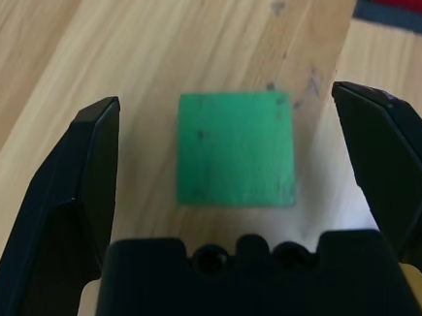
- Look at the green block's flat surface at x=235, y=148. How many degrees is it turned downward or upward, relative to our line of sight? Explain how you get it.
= Normal (right, down, forward): [-0.10, -0.14, -0.99]
Result: 9 deg upward
